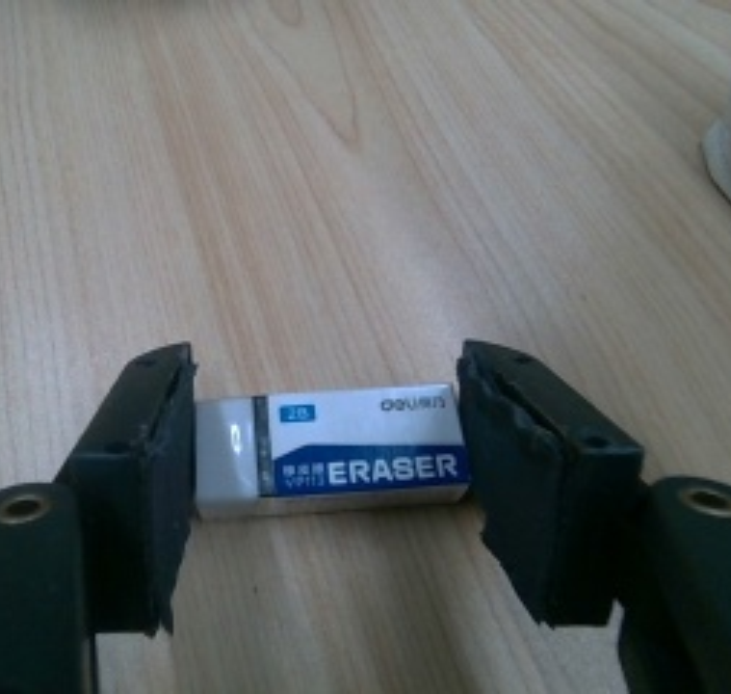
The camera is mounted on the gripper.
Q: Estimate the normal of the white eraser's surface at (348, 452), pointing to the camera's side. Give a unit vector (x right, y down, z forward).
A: [0.17, -0.44, -0.88]
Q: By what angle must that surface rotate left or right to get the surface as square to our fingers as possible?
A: turn it left by 3 deg
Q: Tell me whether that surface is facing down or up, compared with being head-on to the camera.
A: up
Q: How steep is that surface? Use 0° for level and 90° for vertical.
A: 5 deg
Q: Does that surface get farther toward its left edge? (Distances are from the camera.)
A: no
